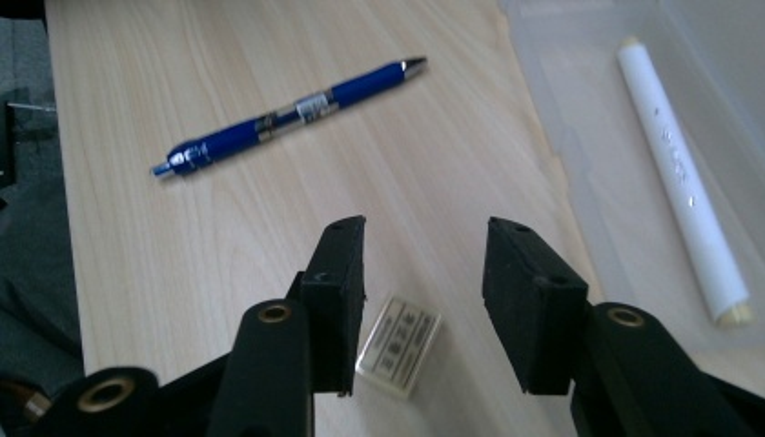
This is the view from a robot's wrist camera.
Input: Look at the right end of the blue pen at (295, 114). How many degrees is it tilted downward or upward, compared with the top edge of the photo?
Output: Upward by 22°.
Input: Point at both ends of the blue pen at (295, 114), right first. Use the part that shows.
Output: (428, 62) and (152, 172)
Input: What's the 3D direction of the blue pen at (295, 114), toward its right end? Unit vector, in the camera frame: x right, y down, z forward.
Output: (0.90, -0.41, 0.14)
